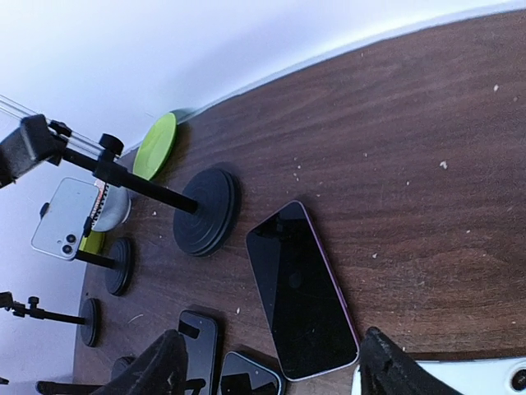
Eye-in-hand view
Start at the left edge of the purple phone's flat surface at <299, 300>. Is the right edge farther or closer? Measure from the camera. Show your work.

Normal (right, down, forward): [-0.62, -0.32, -0.71]
Result: closer

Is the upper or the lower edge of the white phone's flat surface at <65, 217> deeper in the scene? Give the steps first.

Normal (right, down, forward): [0.47, -0.66, -0.59]
Result: upper

